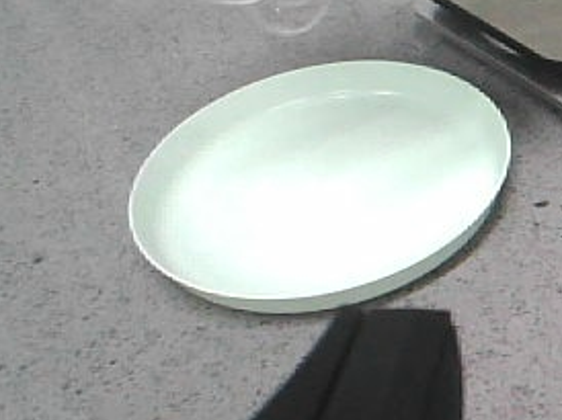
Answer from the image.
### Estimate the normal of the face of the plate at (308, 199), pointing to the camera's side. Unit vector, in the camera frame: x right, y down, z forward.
[-0.25, -0.74, -0.63]

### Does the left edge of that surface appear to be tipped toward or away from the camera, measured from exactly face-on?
away

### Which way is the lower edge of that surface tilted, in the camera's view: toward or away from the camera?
toward

